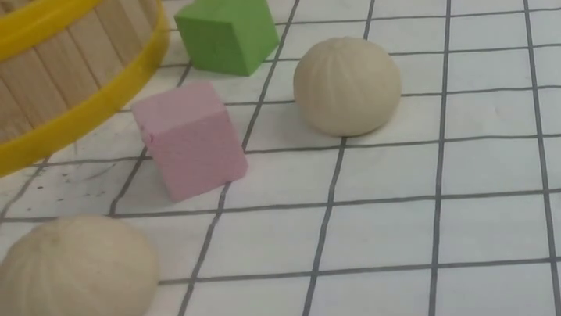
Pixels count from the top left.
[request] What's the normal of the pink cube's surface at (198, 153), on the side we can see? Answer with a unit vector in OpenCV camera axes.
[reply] x=0.33, y=0.51, z=-0.80
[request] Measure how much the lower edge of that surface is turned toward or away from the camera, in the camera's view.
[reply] 31° away
